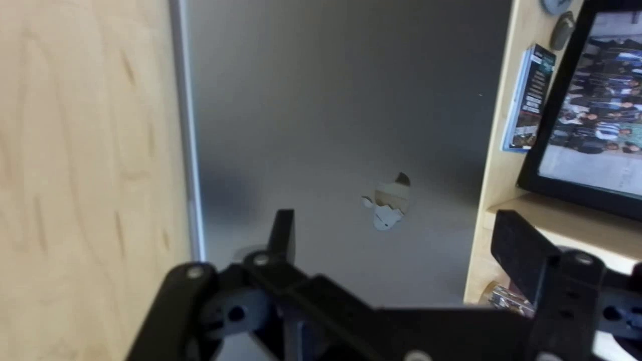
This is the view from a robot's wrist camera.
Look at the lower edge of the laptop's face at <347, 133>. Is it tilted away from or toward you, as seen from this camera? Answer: Away
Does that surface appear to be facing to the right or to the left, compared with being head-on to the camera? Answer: Right
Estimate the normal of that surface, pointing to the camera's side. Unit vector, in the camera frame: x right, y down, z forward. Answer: [0.60, 0.25, -0.76]
